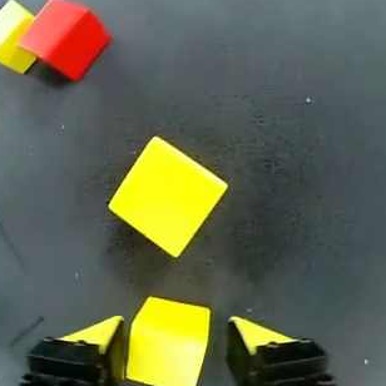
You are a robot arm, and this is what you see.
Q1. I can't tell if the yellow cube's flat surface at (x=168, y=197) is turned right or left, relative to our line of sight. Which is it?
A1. Left

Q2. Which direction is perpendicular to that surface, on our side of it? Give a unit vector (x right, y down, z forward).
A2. (-0.09, -0.01, -1.00)

